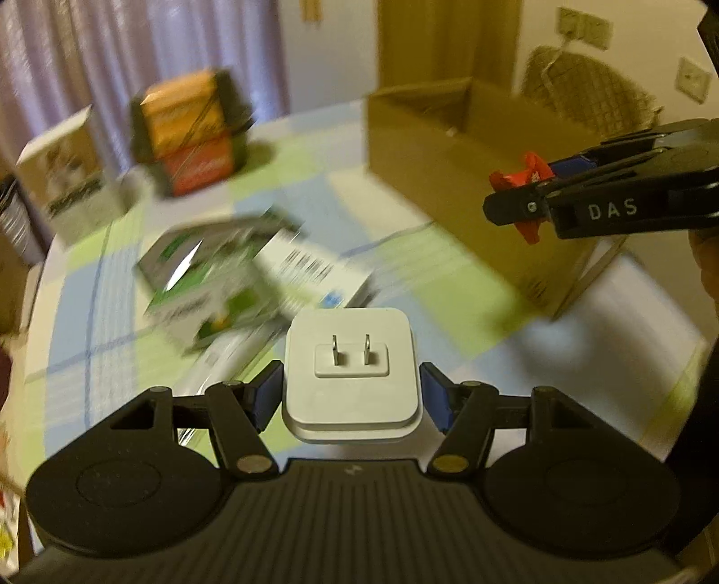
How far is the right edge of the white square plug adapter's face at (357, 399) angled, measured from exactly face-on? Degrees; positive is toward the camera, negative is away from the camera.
0

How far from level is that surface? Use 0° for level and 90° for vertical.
3 degrees

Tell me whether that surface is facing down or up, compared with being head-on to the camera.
Up

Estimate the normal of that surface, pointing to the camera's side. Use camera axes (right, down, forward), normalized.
(0.00, -0.59, -0.81)

